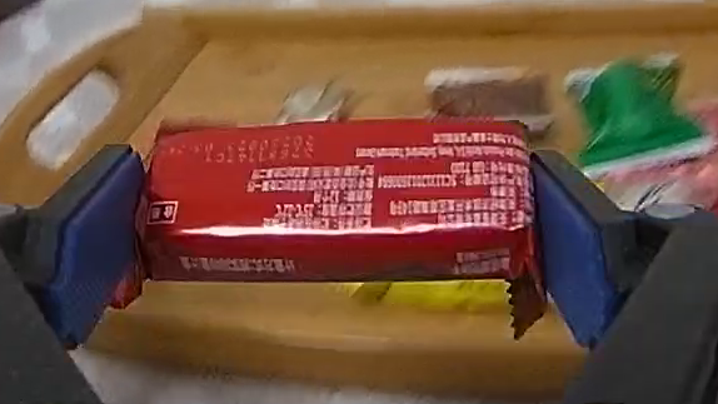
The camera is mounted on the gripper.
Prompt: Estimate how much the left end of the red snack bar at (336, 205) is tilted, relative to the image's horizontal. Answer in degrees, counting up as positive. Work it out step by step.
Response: Ends: left (140, 205); right (531, 196)
Result: -1

